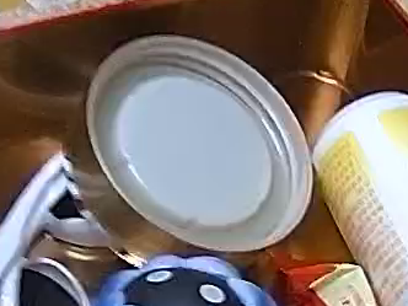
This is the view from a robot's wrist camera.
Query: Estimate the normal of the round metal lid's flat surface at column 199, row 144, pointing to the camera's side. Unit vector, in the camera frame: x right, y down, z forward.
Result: (0.39, -0.49, -0.78)
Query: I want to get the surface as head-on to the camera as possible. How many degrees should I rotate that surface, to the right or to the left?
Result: Turn it to the left by 27 degrees
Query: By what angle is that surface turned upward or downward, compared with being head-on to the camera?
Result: Upward by 33 degrees
